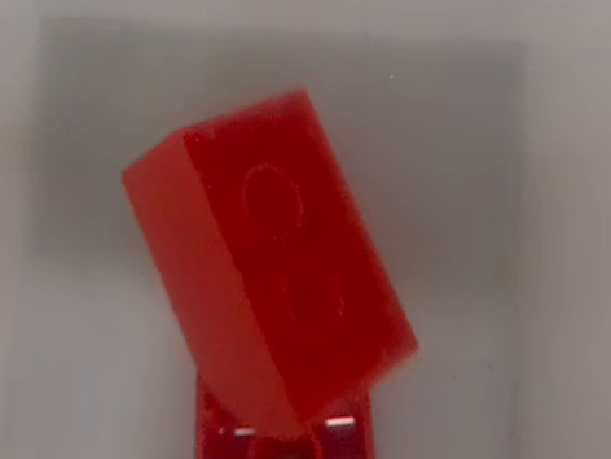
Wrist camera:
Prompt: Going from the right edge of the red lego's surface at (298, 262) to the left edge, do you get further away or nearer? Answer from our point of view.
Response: Nearer.

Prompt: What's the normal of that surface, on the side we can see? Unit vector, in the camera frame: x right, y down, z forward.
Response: (0.32, -0.11, -0.94)

